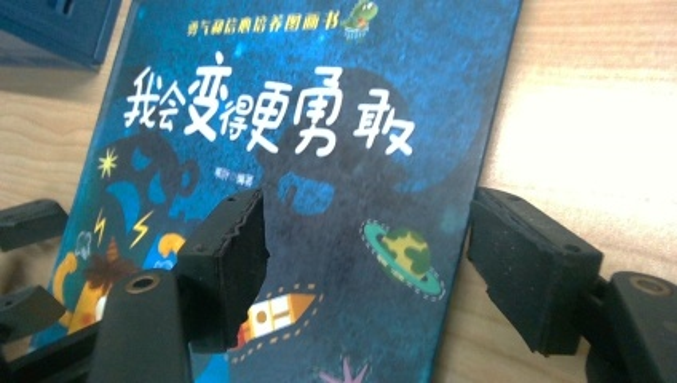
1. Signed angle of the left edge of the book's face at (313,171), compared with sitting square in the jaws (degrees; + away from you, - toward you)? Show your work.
Normal (right, down, forward): (-0.47, -0.17, -0.87)
Line between the fingertips: (1.00, 0.01, 0.01)
Result: 28
